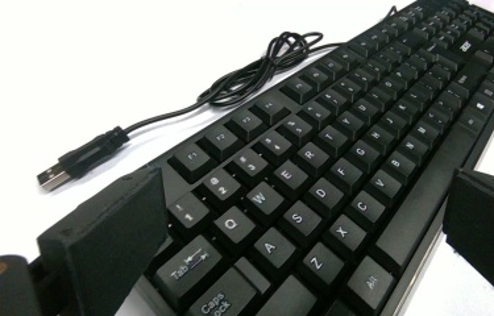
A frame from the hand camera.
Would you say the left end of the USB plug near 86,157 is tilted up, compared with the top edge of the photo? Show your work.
Ends: left 41,186; right 124,132
Result: no

